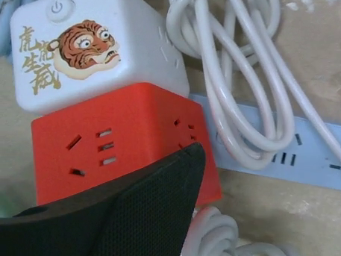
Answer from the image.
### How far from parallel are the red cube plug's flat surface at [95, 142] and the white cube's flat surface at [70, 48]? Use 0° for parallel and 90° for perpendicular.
1°

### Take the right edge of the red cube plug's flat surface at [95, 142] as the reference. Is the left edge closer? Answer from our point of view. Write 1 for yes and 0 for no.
0

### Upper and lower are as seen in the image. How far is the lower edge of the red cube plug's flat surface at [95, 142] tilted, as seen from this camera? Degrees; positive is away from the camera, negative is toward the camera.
-7

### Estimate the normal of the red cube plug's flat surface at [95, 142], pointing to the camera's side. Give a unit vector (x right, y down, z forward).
[-0.50, -0.11, -0.86]

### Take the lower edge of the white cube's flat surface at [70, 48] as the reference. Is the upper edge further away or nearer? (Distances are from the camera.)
Further away

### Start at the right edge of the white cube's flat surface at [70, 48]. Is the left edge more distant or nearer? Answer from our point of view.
More distant

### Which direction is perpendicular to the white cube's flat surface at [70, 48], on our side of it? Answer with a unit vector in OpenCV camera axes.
[-0.49, -0.12, -0.86]

